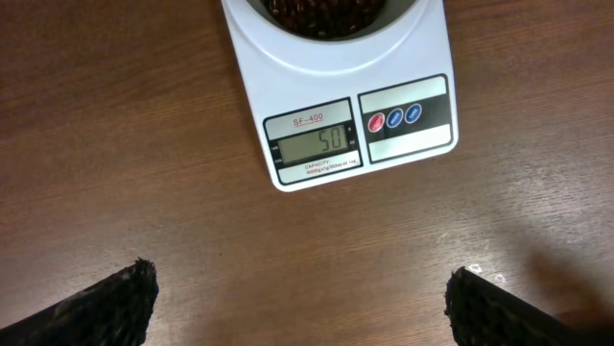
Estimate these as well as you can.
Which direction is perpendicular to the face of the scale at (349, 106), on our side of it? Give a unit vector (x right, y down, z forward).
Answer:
(0.04, 0.28, -0.96)
